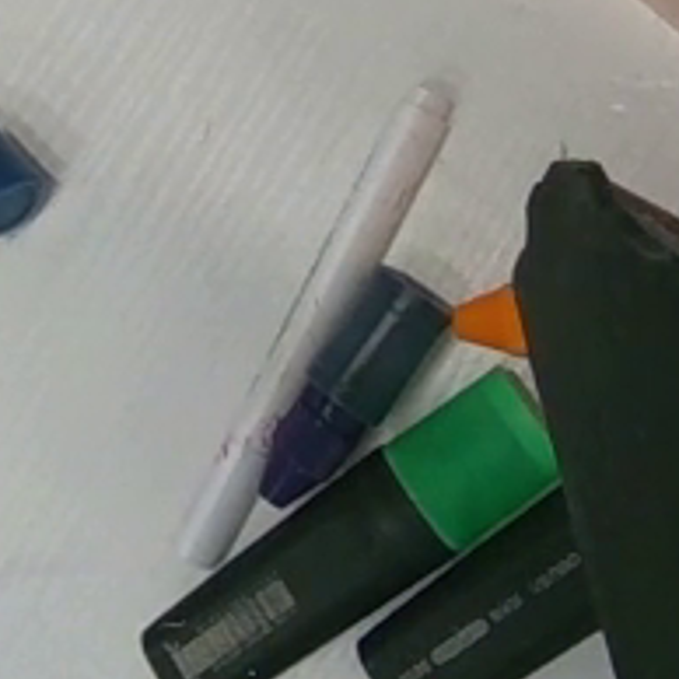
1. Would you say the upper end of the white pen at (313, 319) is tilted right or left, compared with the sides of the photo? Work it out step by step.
Ends: upper (437, 86); lower (186, 559)
Result: Right
